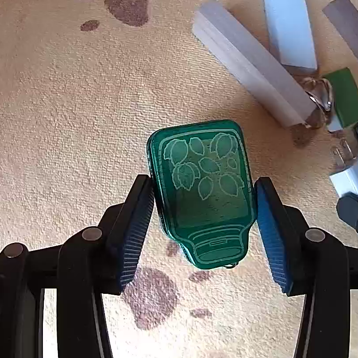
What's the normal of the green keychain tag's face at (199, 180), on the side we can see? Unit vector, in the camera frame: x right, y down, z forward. x=0.05, y=0.06, z=-1.00
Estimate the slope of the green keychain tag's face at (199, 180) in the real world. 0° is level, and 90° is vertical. 5 deg
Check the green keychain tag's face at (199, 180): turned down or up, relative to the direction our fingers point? Up
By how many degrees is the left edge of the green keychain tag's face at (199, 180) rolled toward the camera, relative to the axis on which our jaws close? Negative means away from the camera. 7
